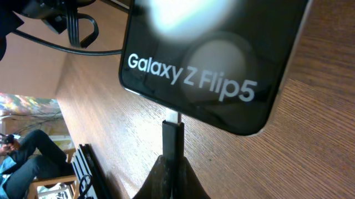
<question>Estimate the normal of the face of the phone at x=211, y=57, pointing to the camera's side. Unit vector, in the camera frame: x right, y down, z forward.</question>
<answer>[-0.49, 0.06, -0.87]</answer>
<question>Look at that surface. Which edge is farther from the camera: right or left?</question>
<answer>left</answer>
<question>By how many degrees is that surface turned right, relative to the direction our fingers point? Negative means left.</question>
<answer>-31</answer>
